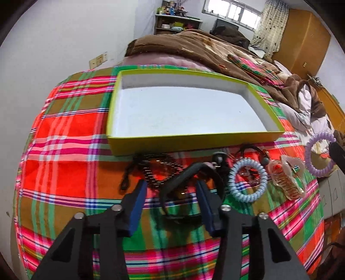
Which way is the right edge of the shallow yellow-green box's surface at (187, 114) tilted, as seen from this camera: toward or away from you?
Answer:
Away from me.
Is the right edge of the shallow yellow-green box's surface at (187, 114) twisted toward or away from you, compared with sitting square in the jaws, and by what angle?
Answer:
Away from me by 7 degrees.
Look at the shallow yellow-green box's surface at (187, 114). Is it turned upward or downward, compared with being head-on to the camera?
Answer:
Upward.
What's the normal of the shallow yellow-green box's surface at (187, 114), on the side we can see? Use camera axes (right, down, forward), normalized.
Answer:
(0.15, -0.58, -0.80)
